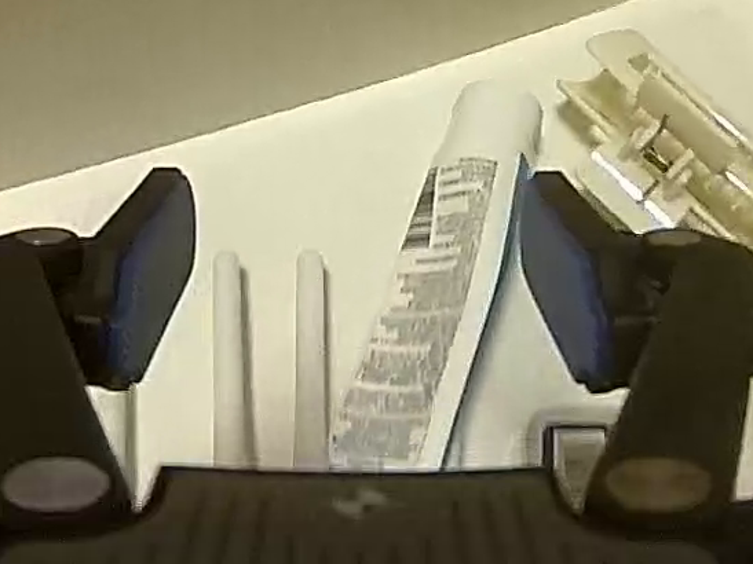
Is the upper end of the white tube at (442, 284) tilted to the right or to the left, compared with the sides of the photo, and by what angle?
16 degrees to the right.
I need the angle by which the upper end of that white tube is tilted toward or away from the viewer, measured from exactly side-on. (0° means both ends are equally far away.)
17 degrees away from the viewer.
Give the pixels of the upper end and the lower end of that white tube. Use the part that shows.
(498, 83) and (381, 482)
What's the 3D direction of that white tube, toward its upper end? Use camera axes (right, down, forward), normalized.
x=0.29, y=-0.92, z=0.26
